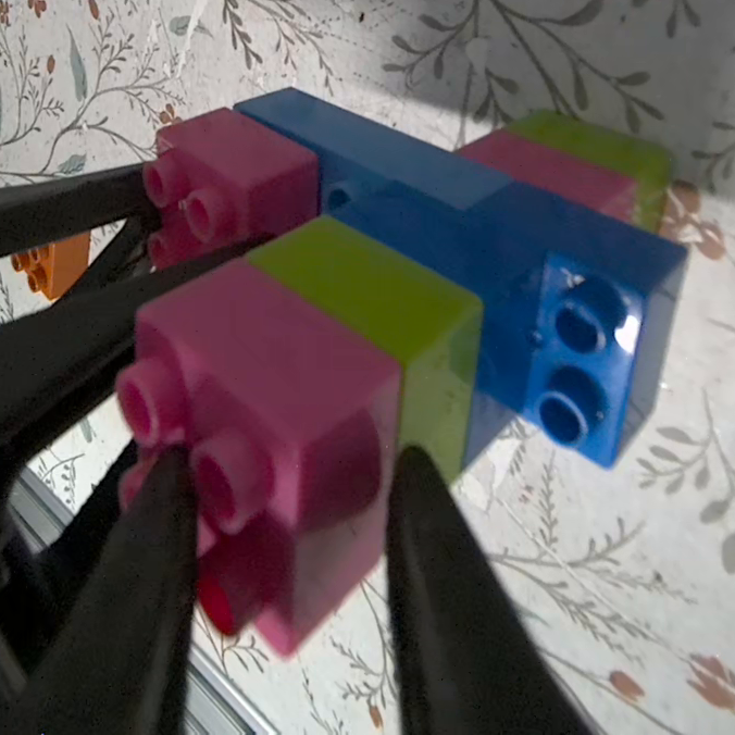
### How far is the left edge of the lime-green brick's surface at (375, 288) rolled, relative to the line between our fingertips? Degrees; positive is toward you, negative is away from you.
3

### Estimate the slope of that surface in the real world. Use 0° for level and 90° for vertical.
88°

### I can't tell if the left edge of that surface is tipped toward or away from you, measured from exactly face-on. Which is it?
Toward me

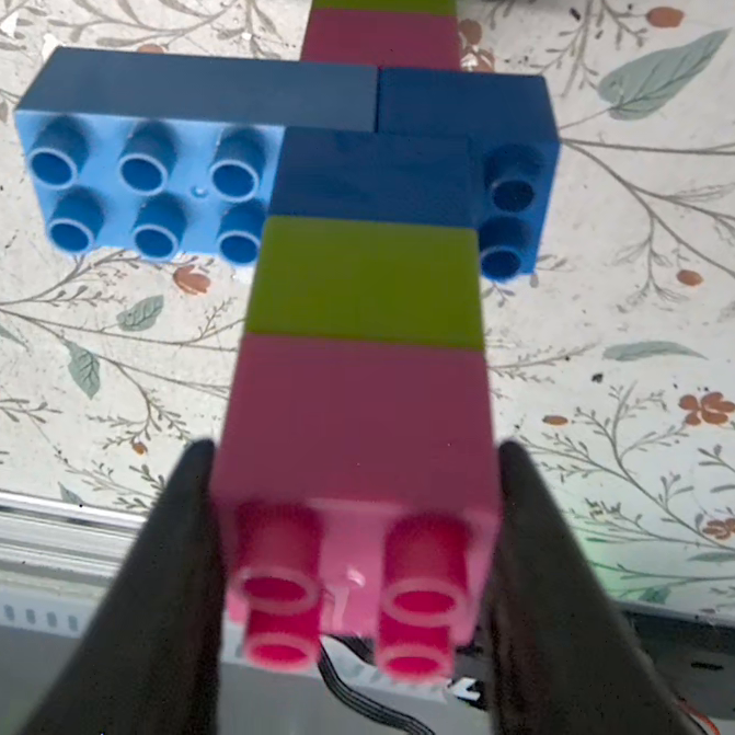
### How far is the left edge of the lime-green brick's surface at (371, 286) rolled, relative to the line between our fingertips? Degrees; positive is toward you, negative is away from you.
3

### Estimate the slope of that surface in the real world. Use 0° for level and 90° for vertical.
89°

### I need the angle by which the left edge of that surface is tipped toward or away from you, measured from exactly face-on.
5° toward me

